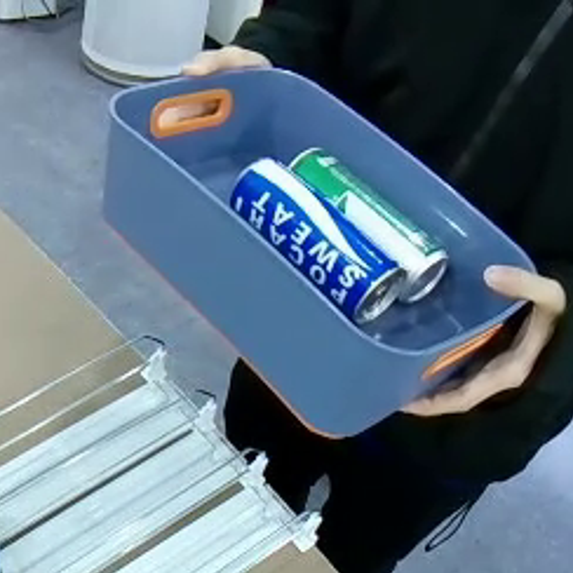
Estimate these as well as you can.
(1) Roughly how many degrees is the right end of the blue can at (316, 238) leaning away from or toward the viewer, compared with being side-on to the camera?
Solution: 25° toward the viewer
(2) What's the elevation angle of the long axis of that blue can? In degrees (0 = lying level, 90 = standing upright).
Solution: 0°
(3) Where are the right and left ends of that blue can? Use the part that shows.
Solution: (388, 306) and (242, 173)
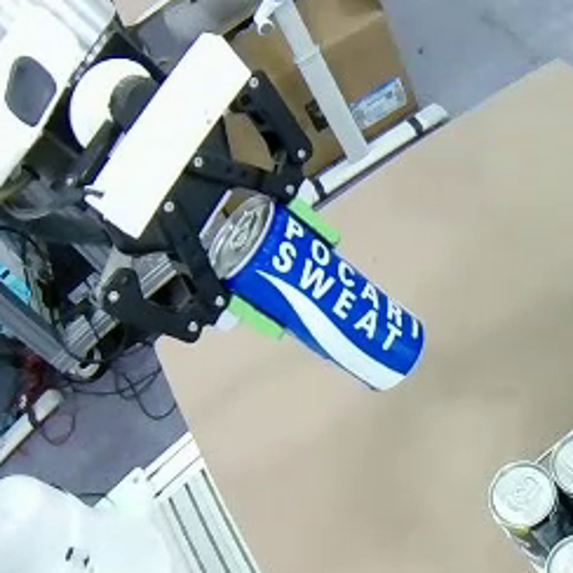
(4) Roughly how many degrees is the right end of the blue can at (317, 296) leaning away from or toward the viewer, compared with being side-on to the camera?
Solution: 33° away from the viewer
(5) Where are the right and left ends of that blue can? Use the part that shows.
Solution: (413, 366) and (222, 224)
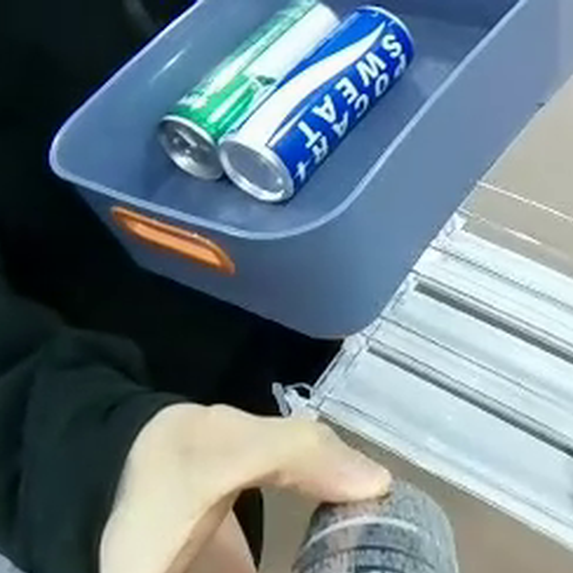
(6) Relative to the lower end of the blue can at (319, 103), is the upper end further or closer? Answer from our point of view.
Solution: Further
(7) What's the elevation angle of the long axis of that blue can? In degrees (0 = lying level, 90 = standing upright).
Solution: 2°
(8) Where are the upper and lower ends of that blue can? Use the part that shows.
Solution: (402, 24) and (239, 187)
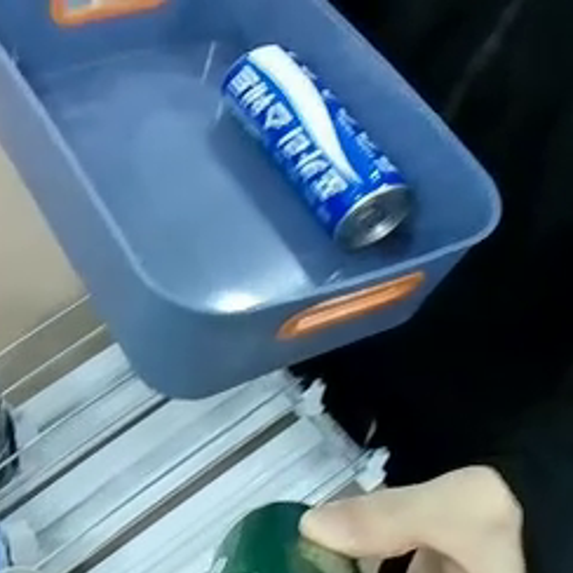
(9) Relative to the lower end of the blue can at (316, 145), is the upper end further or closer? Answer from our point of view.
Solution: Further
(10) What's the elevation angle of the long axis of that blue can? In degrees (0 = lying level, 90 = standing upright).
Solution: 3°
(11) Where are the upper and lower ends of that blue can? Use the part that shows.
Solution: (242, 57) and (387, 235)
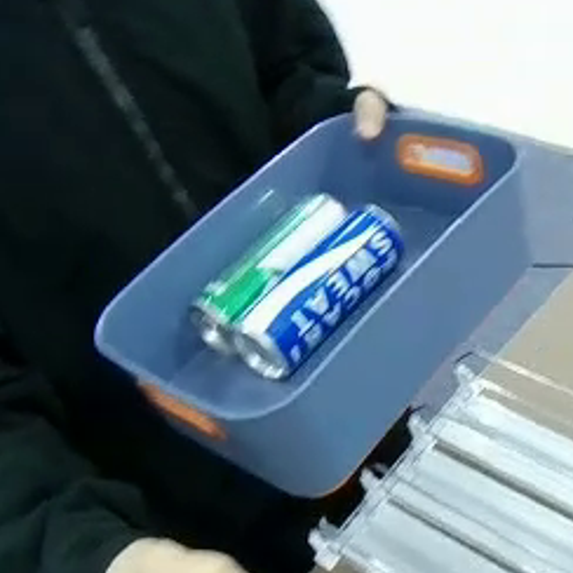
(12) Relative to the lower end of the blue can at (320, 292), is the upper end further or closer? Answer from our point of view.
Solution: Further
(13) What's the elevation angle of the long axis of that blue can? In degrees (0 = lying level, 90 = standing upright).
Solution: 0°
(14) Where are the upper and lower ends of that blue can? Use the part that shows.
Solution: (393, 219) and (250, 368)
